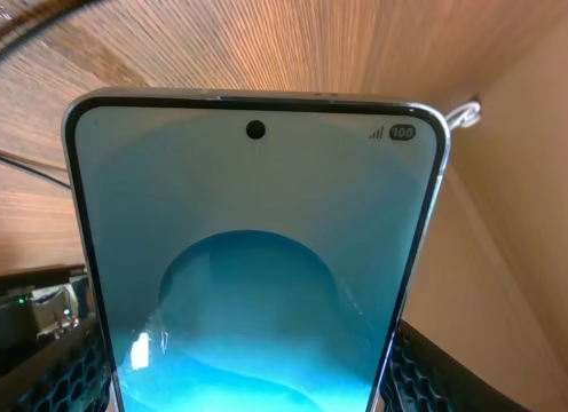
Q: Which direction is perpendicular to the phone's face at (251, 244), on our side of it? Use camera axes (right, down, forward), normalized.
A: [0.07, 0.40, -0.91]
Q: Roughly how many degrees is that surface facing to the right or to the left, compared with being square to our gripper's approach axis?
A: left by 1°
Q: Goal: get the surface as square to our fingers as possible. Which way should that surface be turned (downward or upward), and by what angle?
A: turn it down by 2°
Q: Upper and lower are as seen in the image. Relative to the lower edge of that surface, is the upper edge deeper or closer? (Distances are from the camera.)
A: closer
